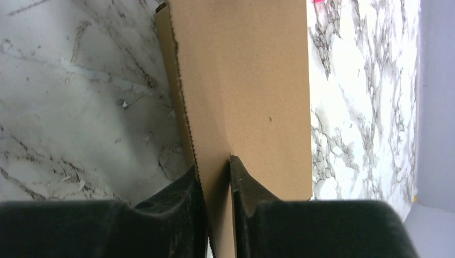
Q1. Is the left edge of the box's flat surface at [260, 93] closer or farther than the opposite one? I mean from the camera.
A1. closer

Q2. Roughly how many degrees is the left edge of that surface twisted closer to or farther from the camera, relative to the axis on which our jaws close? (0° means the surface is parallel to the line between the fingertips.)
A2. closer by 41°

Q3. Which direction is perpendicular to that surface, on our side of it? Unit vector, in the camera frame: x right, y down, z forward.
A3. (0.64, 0.12, -0.76)

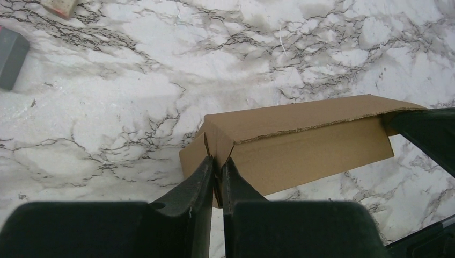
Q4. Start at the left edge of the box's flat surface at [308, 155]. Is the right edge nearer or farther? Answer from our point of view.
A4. farther

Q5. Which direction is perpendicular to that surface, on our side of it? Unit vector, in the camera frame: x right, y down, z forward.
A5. (0.33, -0.05, -0.94)

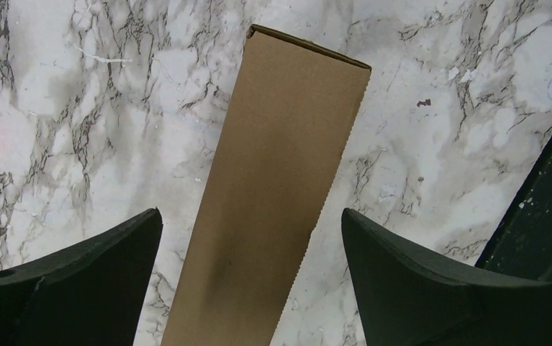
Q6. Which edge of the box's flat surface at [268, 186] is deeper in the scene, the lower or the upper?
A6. lower

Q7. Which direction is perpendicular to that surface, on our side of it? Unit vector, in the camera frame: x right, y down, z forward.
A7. (-0.01, 0.18, -0.98)

